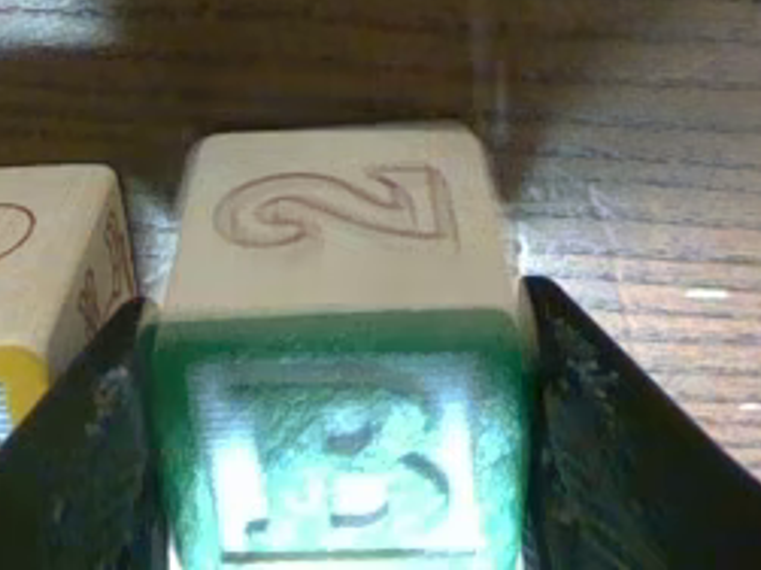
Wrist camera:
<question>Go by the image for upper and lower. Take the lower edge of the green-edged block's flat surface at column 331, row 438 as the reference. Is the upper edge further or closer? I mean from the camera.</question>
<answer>Closer</answer>
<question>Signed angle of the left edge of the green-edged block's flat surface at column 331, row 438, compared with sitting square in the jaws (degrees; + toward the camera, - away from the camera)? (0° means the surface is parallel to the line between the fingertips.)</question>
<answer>0</answer>
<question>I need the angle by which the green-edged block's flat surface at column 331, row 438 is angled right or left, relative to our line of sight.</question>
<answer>0°</answer>
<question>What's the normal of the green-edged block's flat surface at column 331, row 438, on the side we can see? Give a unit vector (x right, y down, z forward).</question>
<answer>x=0.04, y=0.51, z=-0.86</answer>
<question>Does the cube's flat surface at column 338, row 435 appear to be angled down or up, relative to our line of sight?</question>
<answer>Down</answer>
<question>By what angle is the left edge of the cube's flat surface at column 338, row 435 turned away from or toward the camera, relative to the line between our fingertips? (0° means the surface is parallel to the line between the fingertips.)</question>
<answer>0°</answer>
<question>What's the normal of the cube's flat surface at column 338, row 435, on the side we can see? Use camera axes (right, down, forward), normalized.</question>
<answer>x=0.05, y=0.51, z=-0.86</answer>
